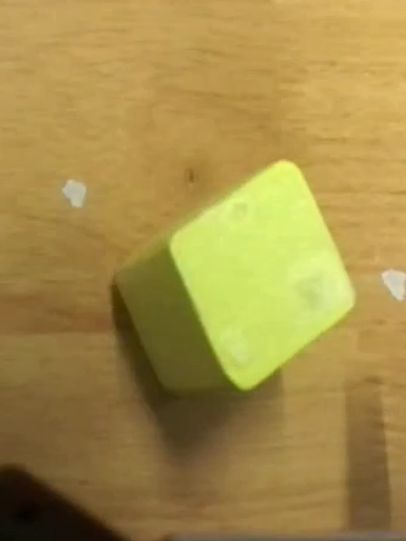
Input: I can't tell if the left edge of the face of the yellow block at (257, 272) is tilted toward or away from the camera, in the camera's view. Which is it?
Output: toward
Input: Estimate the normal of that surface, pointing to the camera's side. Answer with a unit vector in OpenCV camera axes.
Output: (0.39, -0.12, -0.91)
